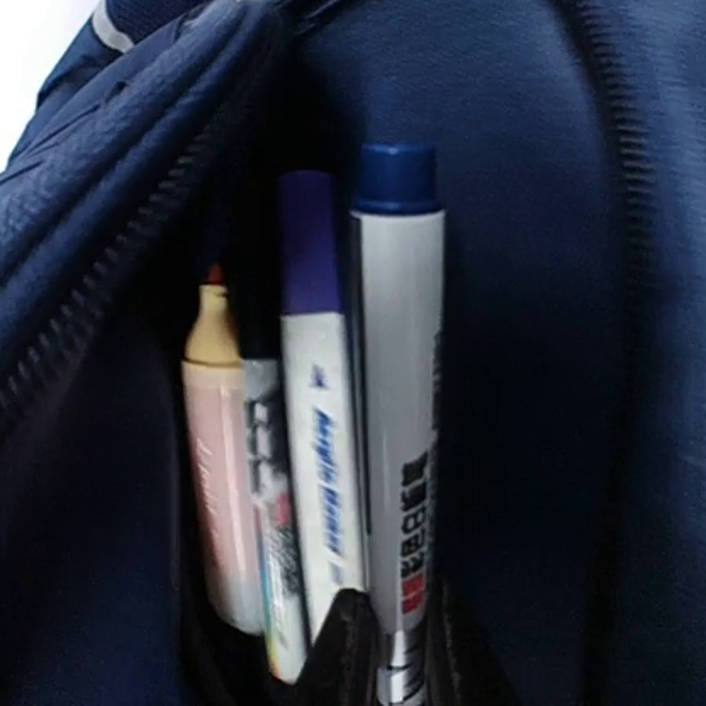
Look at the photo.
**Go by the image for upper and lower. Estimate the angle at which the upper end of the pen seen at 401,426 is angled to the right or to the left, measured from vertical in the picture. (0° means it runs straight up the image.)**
right by 1 degree

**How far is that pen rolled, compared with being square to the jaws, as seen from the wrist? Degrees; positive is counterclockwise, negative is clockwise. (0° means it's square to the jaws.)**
-2

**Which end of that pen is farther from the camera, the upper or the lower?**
lower

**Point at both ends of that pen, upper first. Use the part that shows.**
404,146 and 396,705

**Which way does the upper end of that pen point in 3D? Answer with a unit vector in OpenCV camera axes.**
[-0.01, -0.96, -0.28]

